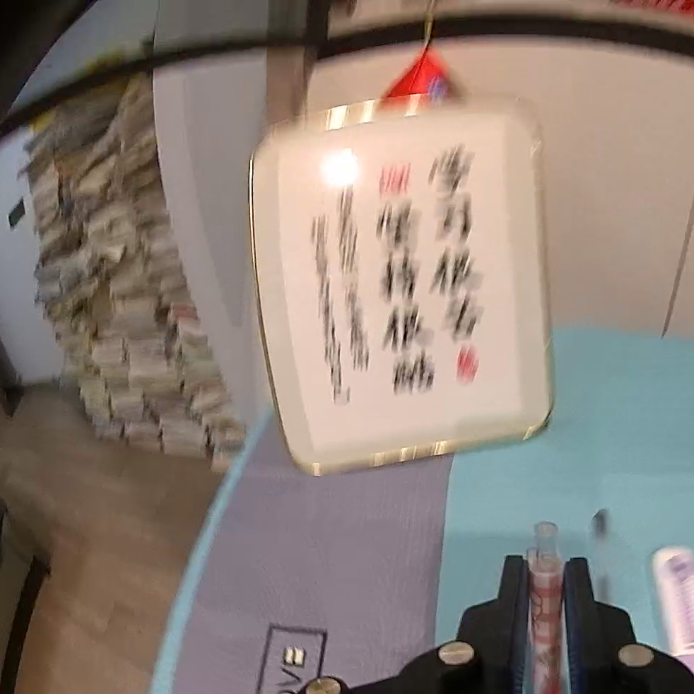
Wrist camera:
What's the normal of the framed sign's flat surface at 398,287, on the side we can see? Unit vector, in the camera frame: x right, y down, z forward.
[-0.16, 0.11, -0.98]
